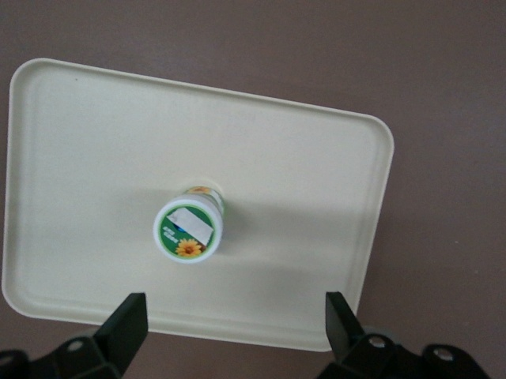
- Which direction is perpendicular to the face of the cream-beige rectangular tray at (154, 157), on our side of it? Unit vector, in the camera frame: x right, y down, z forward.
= x=0.04, y=0.15, z=-0.99
